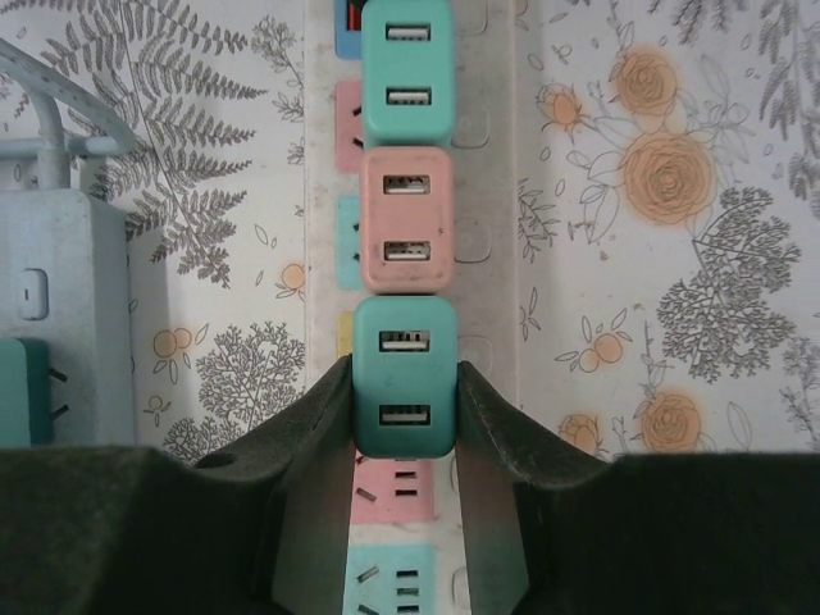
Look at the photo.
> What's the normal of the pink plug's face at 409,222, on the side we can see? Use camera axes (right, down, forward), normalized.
x=0.01, y=-0.03, z=-1.00
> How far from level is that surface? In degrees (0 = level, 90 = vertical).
2°
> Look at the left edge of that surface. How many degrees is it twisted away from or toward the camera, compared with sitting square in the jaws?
toward by 1°
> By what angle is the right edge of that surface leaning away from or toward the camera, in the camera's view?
away by 1°
